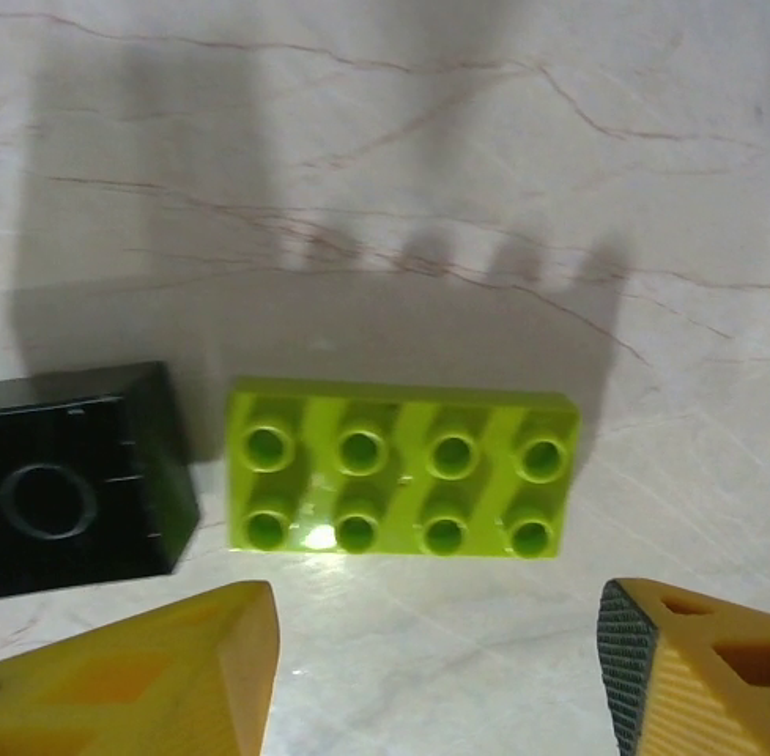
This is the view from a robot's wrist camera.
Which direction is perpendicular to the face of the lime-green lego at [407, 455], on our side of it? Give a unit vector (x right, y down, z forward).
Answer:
x=0.01, y=0.25, z=-0.97
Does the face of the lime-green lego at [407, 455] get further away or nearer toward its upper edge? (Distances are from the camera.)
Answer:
nearer
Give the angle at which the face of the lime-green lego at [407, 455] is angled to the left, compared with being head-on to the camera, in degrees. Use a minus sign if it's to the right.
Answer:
-3
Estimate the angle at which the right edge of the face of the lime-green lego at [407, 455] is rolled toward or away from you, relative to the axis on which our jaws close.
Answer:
5 degrees away
